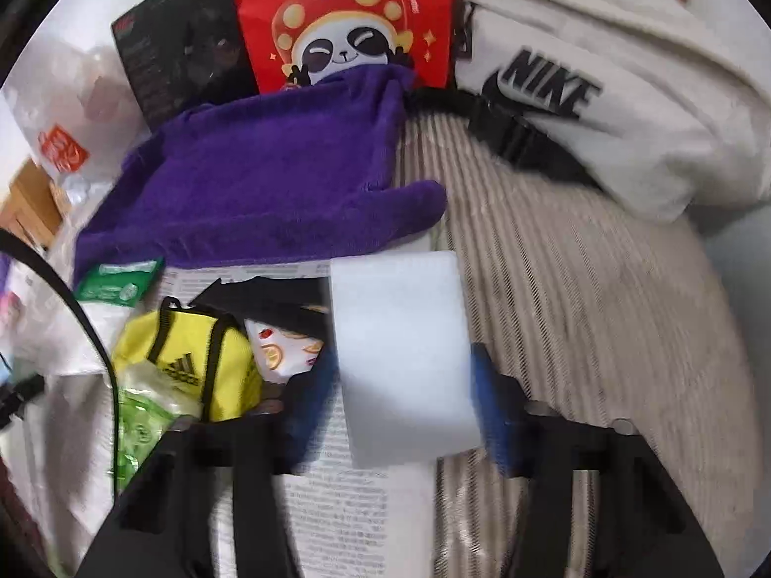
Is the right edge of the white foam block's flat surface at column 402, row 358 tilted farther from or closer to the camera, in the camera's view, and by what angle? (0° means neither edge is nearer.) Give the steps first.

Normal (right, down, forward): [0.00, -0.15, -0.99]
Result: farther by 3°

